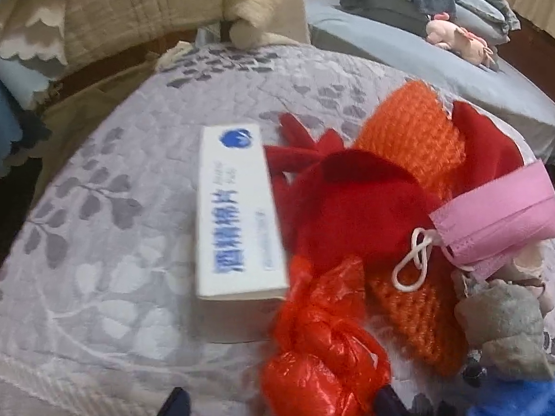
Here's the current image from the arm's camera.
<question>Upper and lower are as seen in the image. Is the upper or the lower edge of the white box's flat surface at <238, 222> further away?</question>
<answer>upper</answer>
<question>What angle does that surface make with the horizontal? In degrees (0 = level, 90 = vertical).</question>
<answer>2 degrees</answer>
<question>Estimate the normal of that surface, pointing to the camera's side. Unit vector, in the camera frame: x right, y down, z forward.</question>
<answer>(0.10, -0.66, -0.74)</answer>
